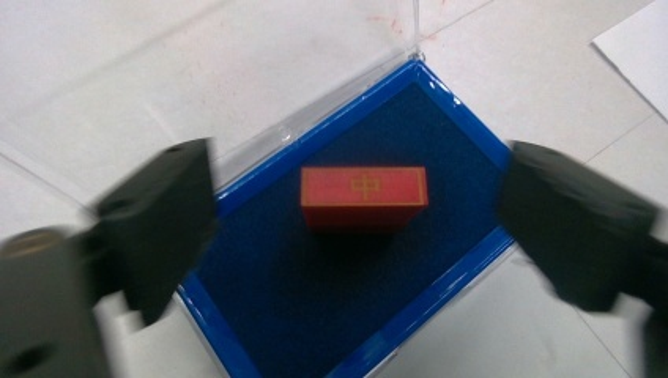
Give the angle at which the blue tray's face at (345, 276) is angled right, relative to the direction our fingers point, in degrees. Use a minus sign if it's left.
0
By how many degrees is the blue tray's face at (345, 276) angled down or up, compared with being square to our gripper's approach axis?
34 deg up
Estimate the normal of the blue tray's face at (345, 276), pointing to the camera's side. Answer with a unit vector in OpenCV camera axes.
[0.00, -0.29, -0.96]
